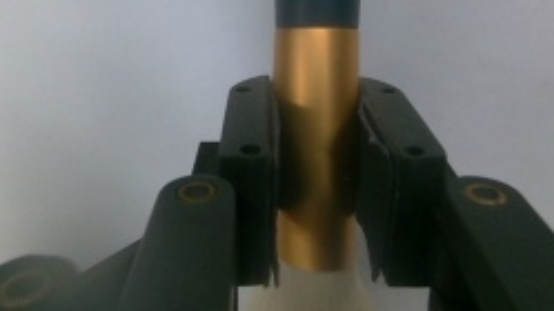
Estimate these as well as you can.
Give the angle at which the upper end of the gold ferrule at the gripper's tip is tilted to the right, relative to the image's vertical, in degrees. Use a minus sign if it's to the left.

1

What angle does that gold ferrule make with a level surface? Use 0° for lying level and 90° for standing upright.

19 deg

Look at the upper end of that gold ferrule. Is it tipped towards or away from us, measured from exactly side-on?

towards us

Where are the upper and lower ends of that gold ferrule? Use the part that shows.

319,28 and 313,270

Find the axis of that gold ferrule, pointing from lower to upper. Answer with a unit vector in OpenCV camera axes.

(0.00, -0.93, -0.37)

